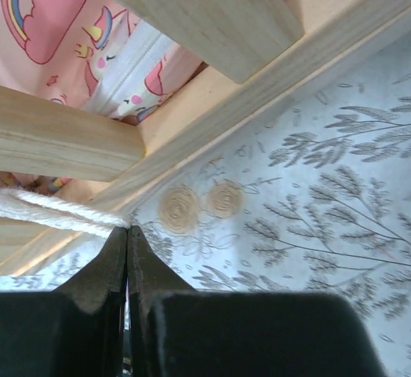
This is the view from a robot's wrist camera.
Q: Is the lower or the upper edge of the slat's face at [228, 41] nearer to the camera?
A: the upper edge
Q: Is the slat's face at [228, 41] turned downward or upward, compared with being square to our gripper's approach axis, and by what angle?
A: 18° downward
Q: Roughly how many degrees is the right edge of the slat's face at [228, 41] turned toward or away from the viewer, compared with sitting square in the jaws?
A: 18° away from the viewer
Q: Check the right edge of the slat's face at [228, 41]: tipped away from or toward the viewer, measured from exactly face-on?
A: away from the viewer
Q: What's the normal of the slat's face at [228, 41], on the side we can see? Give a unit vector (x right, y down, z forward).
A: x=0.39, y=0.87, z=-0.29
